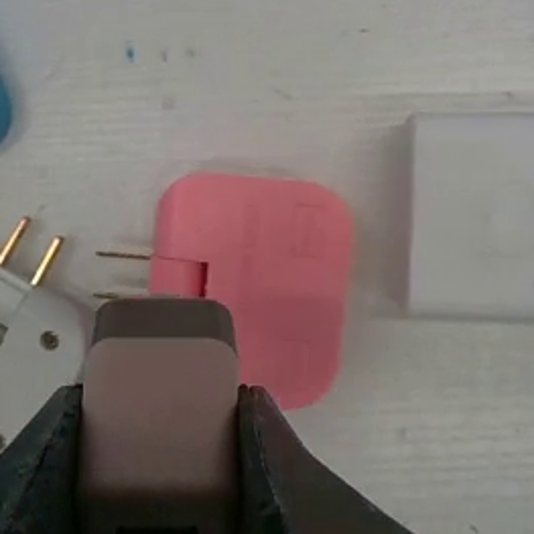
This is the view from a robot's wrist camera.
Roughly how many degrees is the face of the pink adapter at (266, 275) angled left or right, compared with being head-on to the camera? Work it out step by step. Normal (right, down, forward): x=-0.07, y=0.08, z=-0.99
Result: 4 degrees left.
